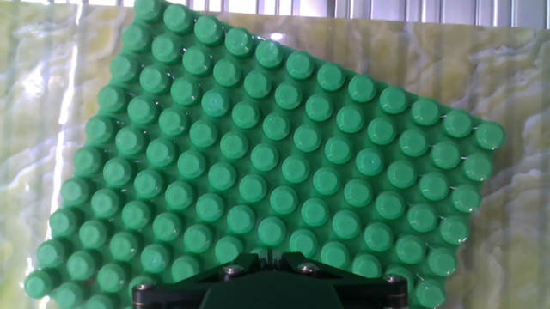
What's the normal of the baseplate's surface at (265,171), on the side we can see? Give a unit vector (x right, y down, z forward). x=-0.05, y=-0.03, z=-1.00
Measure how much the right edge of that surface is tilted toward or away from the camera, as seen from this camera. 4 degrees toward
